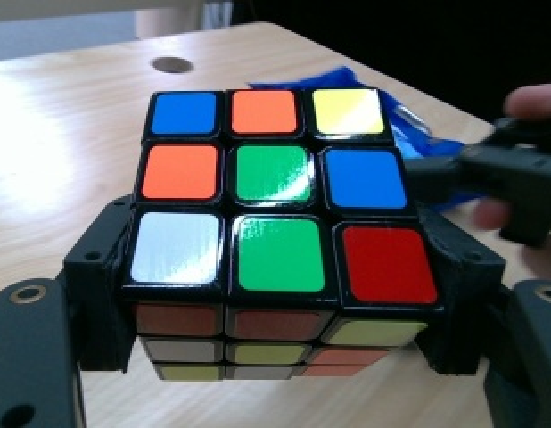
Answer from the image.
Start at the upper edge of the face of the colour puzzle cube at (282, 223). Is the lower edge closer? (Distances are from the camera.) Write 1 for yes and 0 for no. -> 1
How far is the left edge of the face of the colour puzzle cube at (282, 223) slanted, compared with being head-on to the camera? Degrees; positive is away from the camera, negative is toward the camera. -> -9
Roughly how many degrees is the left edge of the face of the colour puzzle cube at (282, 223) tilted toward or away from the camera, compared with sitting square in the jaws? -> 0°.
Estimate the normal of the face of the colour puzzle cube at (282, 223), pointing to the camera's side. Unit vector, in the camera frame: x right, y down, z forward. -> (0.12, -0.50, -0.86)
